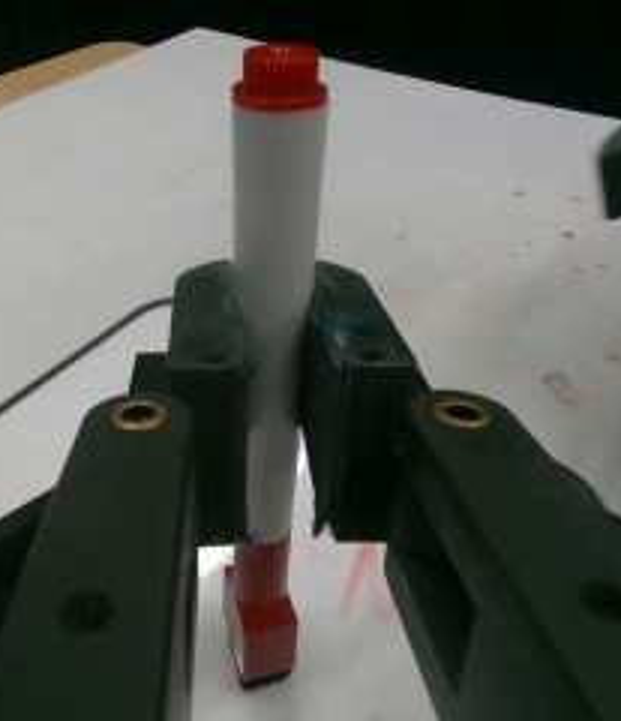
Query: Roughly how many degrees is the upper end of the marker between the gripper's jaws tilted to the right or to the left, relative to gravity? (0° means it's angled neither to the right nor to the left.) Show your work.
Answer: Ends: upper (285, 46); lower (260, 687)
Axis, lower to upper (right, down, forward): x=0.06, y=-0.89, z=-0.46
Up: x=0.08, y=-0.75, z=-0.65
Result: To the left by 1 degree.
